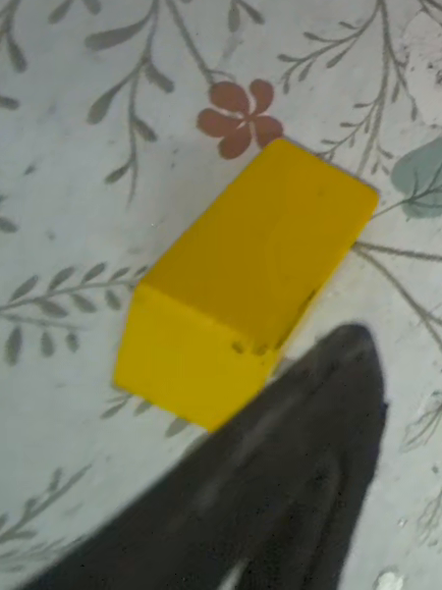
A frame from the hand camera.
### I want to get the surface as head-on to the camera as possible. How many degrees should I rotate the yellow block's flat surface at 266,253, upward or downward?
turn it down by 29 degrees

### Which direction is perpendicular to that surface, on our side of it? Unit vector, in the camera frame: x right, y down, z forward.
x=0.09, y=-0.44, z=-0.89

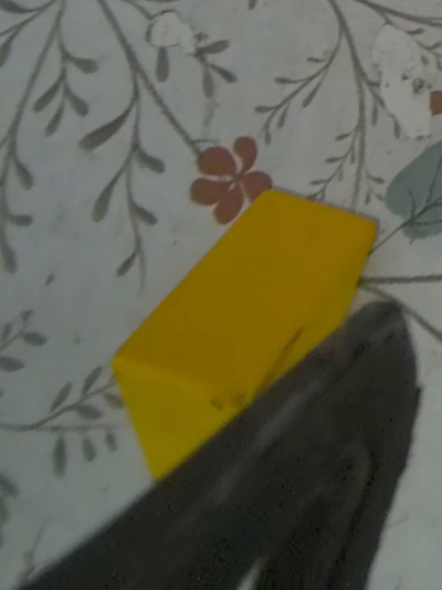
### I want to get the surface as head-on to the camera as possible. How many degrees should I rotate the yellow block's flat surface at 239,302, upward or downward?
turn it down by 38 degrees

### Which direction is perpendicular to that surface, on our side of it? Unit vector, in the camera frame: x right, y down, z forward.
x=-0.22, y=-0.60, z=-0.77

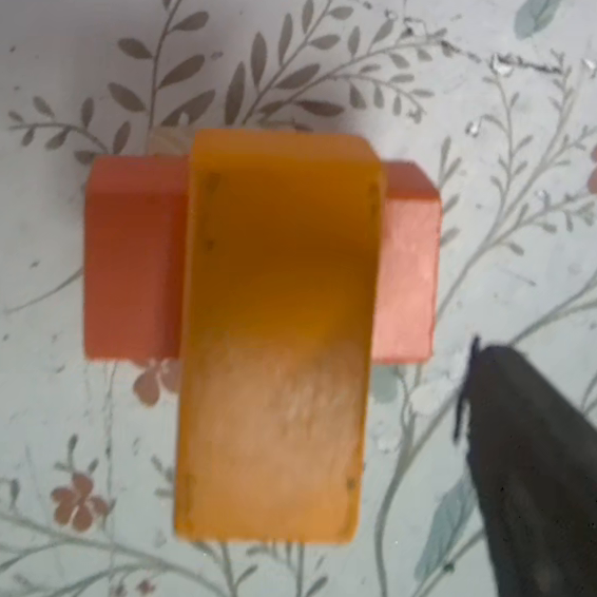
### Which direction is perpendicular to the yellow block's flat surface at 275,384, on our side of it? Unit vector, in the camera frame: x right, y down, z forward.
x=0.13, y=0.53, z=-0.84

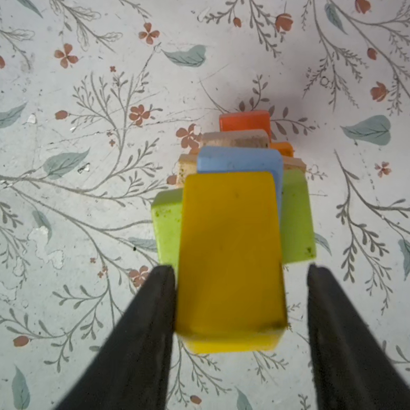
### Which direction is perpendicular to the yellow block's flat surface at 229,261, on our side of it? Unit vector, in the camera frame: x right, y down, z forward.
x=-0.04, y=-0.27, z=-0.96

